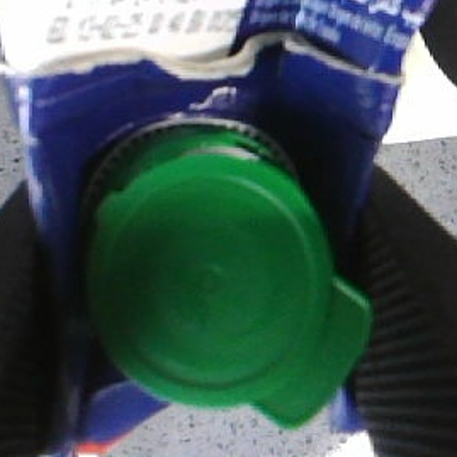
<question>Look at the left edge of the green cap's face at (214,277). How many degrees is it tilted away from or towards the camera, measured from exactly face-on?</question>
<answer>5 degrees towards the camera.</answer>
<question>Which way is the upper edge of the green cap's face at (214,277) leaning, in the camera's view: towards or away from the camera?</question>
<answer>Towards the camera.</answer>
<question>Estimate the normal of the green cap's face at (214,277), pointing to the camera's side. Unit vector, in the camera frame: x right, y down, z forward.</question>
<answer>(0.10, 0.35, -0.93)</answer>
